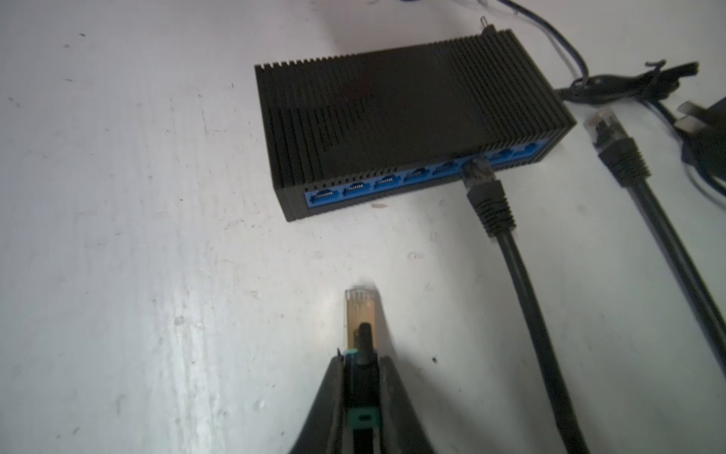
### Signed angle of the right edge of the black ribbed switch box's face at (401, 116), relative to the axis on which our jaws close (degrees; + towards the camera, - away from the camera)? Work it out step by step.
Normal (right, down, forward): x=0.06, y=-0.39, z=-0.92
Line between the fingertips: x=1.00, y=0.00, z=0.02
Result: -3

